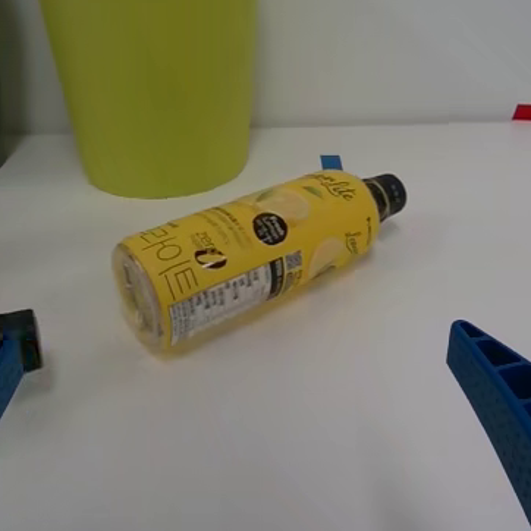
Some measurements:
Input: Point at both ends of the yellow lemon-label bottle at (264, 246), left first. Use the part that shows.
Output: (126, 308) and (401, 183)
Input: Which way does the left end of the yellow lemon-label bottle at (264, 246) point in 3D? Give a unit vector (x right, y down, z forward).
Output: (-0.78, 0.37, -0.51)
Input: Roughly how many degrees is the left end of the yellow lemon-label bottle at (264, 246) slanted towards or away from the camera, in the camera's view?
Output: 34 deg towards.
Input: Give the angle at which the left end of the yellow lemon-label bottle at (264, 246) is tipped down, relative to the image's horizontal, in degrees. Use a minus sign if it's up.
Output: 24
